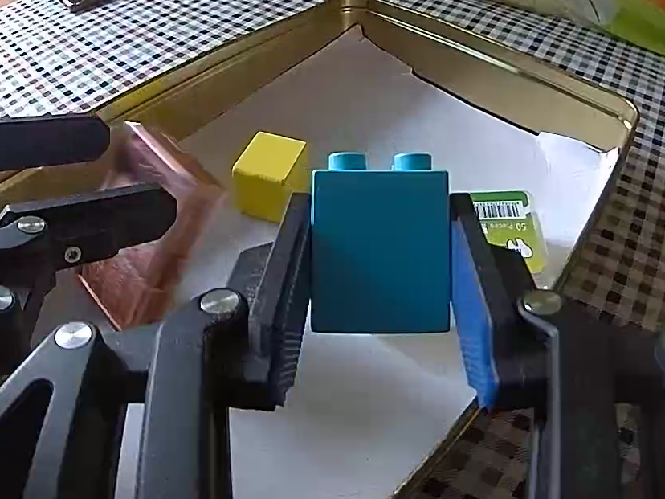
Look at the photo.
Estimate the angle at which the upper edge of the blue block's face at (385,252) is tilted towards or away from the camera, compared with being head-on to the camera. 6 degrees towards the camera
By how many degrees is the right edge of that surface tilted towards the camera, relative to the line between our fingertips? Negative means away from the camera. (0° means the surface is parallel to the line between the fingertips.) 2
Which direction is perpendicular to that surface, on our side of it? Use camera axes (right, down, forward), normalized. [-0.12, 0.10, -0.99]
